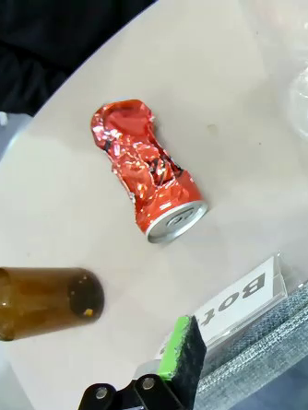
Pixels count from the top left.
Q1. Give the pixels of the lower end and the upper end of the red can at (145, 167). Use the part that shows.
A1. (184, 232) and (110, 101)

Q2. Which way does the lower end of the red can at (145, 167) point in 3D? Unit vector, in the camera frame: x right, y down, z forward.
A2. [0.44, 0.75, -0.49]

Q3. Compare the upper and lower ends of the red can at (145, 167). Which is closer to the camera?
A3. lower

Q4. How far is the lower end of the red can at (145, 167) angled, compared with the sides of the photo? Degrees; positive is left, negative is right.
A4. -29

